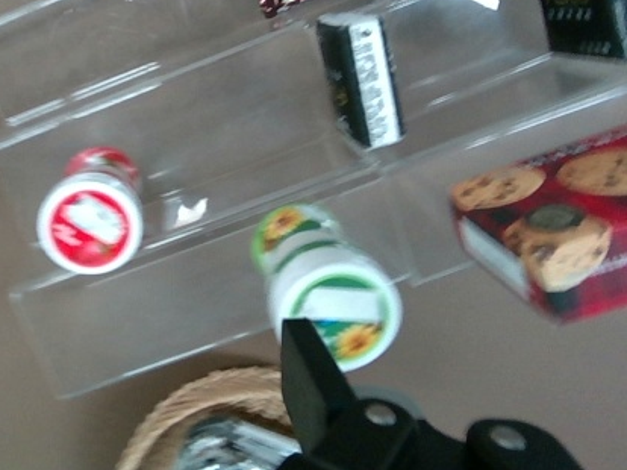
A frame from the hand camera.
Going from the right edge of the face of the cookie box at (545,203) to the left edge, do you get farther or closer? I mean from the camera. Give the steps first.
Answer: Normal (right, down, forward): (-0.28, -0.83, -0.48)
Result: farther
